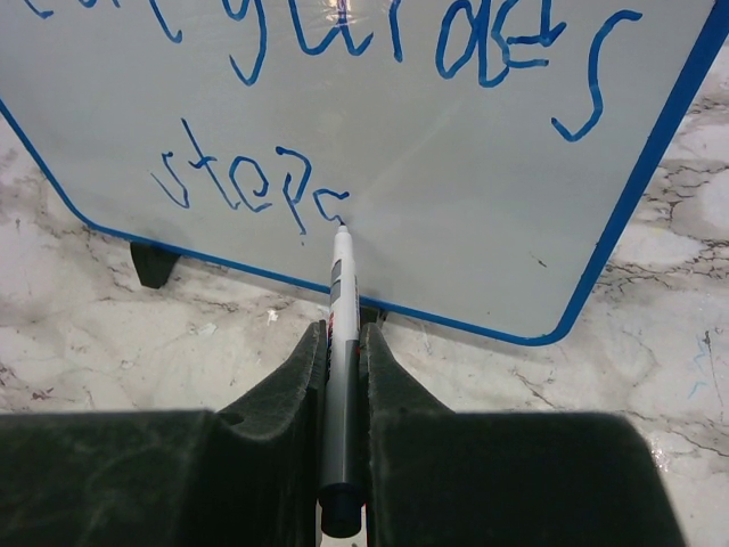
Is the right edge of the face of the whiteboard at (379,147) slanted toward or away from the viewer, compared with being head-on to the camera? toward
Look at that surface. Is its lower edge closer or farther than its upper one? farther
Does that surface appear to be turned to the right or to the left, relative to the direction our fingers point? left
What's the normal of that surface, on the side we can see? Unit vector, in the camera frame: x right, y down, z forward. [-0.35, 0.70, -0.62]
